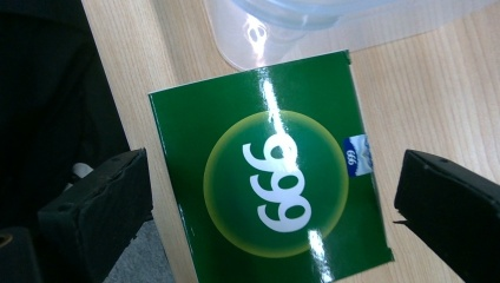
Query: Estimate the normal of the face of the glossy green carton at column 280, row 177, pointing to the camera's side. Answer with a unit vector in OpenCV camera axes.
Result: x=0.10, y=0.01, z=-0.99
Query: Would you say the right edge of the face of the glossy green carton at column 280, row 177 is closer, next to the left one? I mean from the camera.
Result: No.
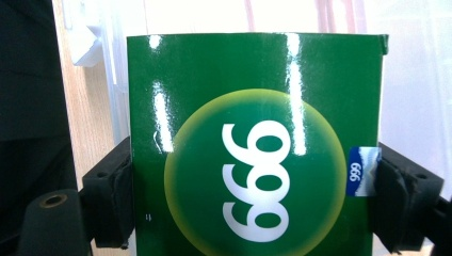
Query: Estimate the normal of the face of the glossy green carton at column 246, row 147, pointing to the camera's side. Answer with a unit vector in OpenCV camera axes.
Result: x=0.00, y=0.11, z=-0.99
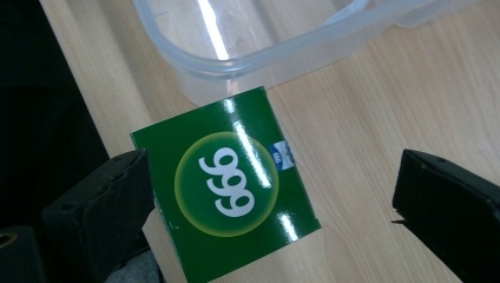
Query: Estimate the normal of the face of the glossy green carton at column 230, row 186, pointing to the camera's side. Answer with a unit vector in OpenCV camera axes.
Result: x=0.13, y=-0.10, z=-0.99
